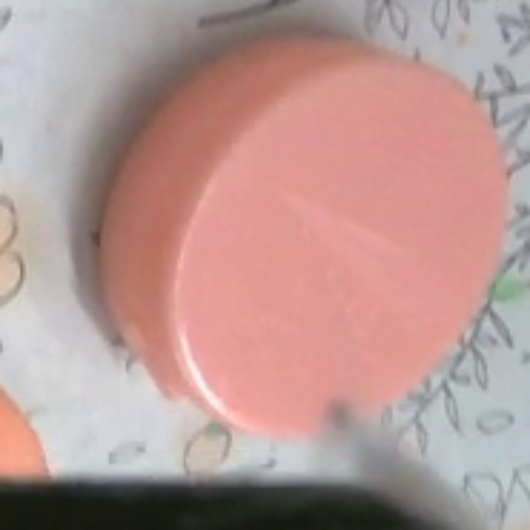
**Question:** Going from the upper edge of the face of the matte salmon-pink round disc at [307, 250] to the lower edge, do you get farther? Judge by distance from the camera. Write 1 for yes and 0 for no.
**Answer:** 1

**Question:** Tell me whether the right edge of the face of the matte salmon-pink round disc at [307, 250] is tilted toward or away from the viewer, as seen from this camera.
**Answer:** Away from the viewer

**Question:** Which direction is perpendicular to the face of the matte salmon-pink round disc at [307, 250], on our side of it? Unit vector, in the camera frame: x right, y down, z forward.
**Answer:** x=0.63, y=0.36, z=-0.69

